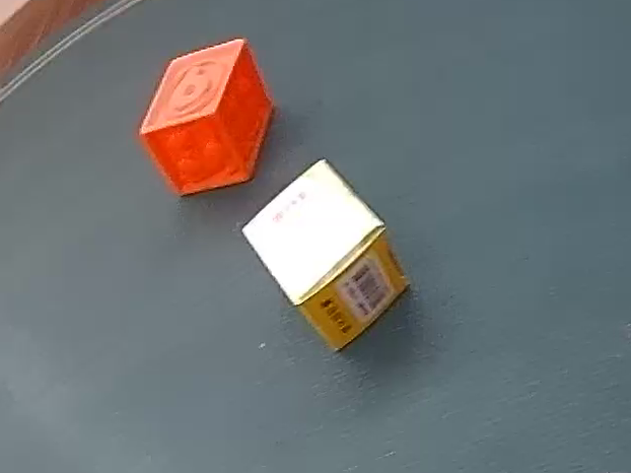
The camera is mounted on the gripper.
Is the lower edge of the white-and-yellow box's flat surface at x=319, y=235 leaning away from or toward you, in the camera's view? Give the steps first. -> Normal (right, down, forward): (-0.36, -0.53, -0.77)
Result: Toward.
